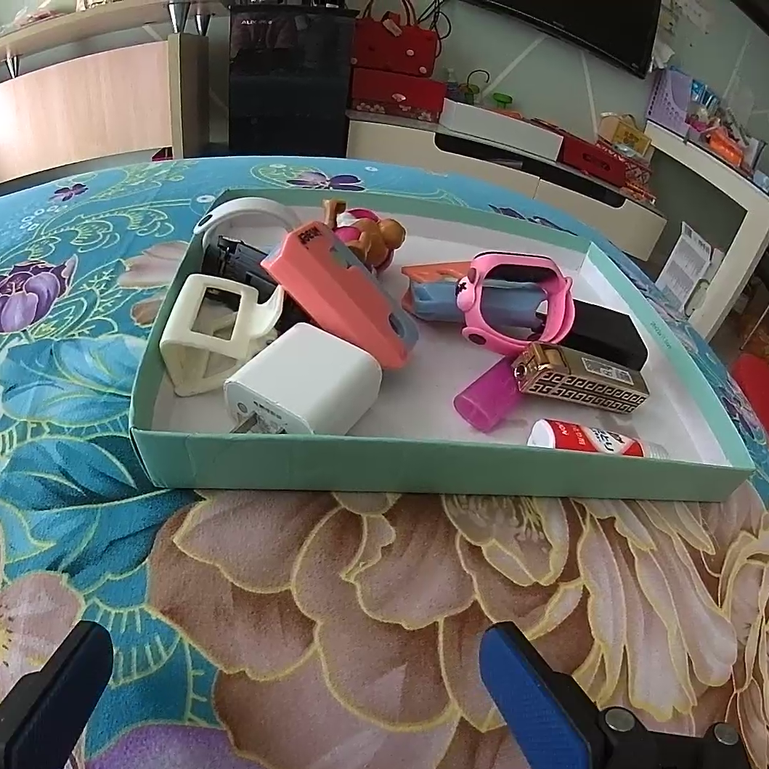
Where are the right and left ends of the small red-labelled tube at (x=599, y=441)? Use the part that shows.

(x=668, y=454) and (x=529, y=430)

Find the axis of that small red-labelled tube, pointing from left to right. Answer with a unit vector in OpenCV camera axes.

[0.98, 0.09, 0.18]

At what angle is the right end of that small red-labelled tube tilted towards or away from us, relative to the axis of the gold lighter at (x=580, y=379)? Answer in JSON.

{"direction": "towards", "degrees": 7}

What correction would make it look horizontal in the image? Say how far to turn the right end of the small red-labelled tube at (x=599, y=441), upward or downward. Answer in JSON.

{"turn": "up", "degrees": 10}

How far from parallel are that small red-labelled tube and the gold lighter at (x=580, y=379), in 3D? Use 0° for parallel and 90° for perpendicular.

7°.

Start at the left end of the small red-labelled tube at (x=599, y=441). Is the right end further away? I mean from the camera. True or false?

True.

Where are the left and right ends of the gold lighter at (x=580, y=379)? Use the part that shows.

(x=511, y=364) and (x=648, y=398)

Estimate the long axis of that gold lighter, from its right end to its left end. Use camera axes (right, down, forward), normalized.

[-0.95, -0.09, -0.30]

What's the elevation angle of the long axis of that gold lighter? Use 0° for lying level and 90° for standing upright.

5°.

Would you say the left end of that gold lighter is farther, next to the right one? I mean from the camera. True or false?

False.

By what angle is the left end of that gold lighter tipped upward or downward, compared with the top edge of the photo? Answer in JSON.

{"direction": "up", "degrees": 14}

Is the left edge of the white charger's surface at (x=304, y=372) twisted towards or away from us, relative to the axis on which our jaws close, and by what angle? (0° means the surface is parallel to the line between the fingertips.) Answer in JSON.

{"direction": "towards", "degrees": 1}

